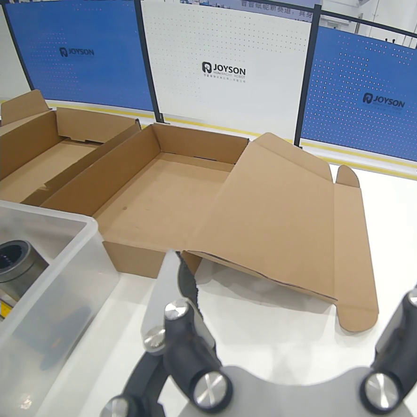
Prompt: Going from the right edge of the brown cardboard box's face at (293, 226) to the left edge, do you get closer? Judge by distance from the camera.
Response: Yep.

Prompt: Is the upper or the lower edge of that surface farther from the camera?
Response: Upper.

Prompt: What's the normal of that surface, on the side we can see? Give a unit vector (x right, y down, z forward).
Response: (0.15, -0.69, -0.71)

